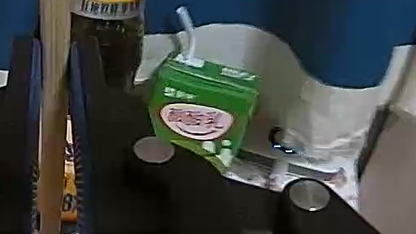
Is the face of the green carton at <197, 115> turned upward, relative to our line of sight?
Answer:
nope
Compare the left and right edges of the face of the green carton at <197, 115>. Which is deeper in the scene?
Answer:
the left edge
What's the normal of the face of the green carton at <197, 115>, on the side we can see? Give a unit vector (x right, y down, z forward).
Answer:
[-0.16, 0.50, -0.85]
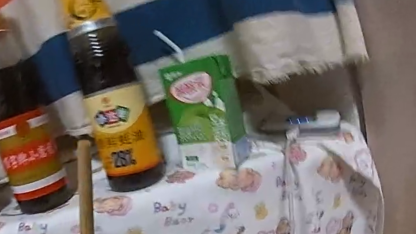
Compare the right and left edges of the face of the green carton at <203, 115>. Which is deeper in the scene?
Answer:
the left edge
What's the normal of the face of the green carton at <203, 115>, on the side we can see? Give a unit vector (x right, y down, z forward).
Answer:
[-0.45, 0.20, -0.87]
